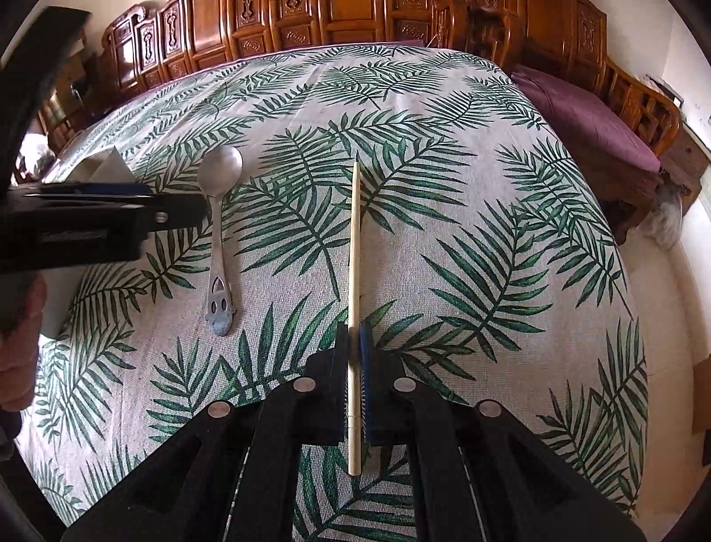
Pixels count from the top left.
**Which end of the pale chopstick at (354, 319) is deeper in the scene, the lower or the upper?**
The upper end.

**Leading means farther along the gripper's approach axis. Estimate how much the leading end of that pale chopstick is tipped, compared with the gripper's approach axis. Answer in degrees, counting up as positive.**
45

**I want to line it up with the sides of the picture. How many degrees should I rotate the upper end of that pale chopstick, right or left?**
0°.

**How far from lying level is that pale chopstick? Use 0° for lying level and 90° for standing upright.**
2°.

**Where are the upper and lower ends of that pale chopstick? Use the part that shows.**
(354, 161) and (354, 476)

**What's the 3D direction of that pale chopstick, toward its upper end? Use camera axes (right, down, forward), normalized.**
(0.00, -0.87, 0.48)

